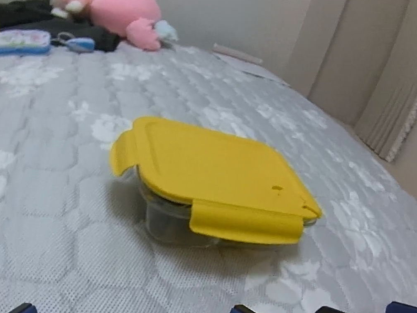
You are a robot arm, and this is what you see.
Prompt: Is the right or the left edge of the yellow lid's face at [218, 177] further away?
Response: right

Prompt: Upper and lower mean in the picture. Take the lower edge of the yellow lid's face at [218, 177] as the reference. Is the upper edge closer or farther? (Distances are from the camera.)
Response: farther

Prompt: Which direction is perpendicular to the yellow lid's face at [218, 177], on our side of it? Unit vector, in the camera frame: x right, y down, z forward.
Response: x=0.36, y=-0.83, z=-0.43

